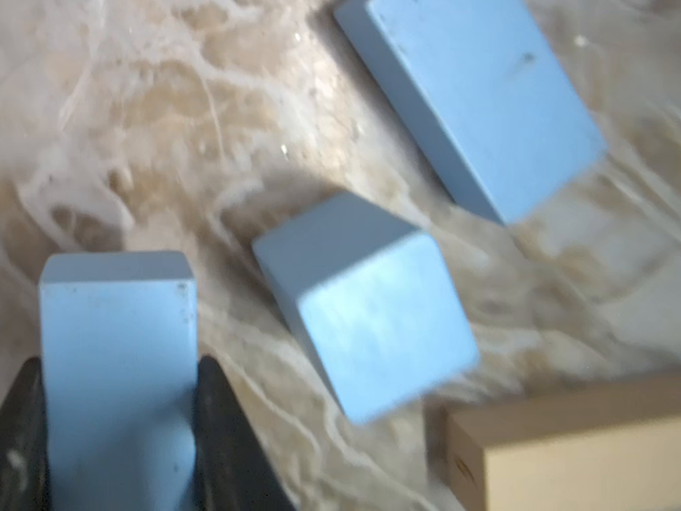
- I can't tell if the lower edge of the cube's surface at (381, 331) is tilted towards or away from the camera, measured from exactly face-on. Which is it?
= away
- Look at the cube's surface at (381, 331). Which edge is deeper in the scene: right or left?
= right
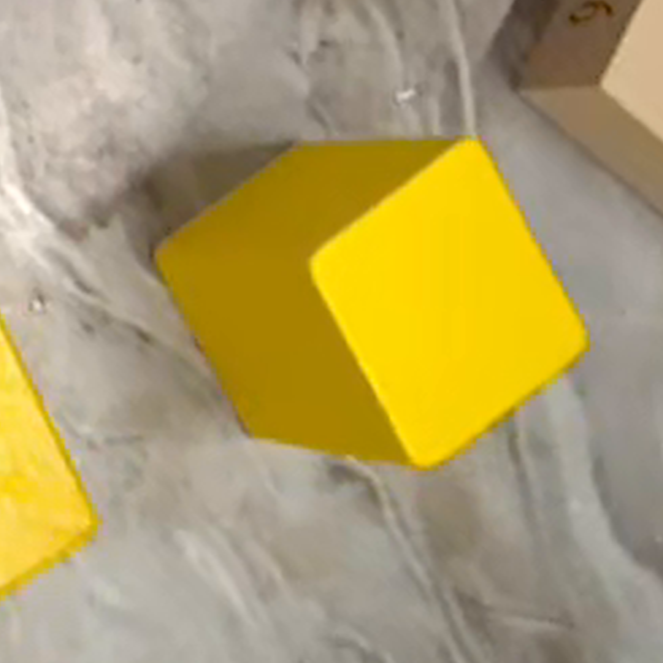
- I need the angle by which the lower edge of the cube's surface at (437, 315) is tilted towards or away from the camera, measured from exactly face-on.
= 4° away
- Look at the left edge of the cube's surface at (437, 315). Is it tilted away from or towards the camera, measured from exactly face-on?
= towards
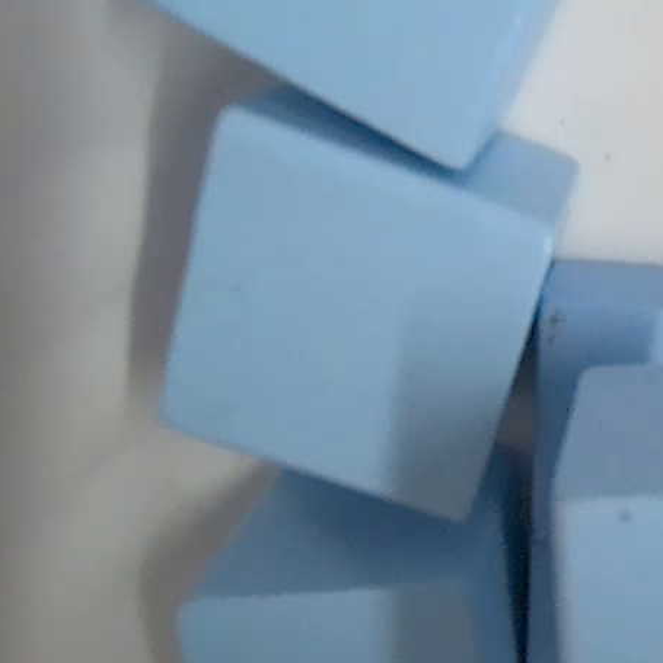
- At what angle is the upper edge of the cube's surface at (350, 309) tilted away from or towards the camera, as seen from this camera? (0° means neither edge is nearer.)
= 20° towards
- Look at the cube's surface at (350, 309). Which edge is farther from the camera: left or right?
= left
